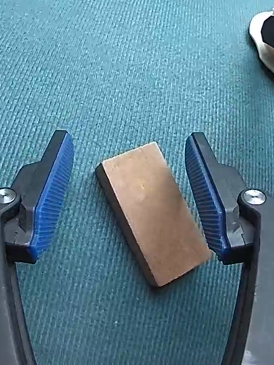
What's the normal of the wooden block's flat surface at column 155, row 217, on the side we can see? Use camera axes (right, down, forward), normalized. (0.23, -0.20, -0.95)
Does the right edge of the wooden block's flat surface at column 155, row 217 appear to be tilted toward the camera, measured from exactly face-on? No
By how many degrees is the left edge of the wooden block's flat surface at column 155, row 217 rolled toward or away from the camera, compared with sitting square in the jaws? 11° toward
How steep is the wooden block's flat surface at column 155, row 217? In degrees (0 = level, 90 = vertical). 1°
